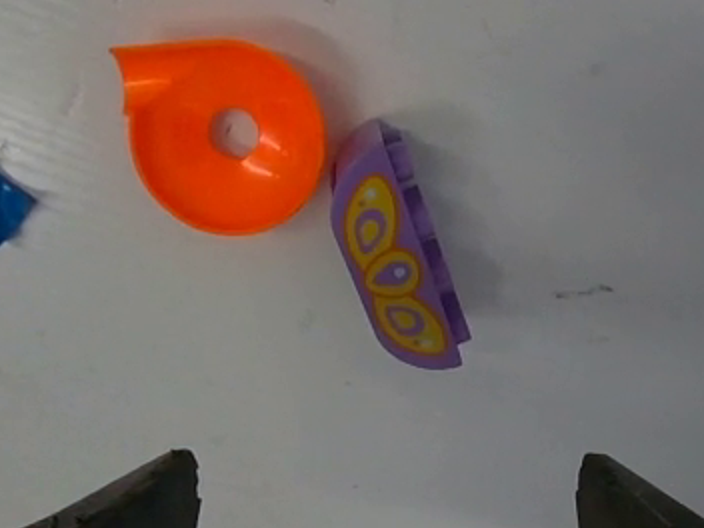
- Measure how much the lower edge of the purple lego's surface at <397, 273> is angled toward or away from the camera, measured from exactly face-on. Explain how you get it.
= Normal (right, down, forward): (0.05, 0.33, -0.94)
Result: Away by 20 degrees
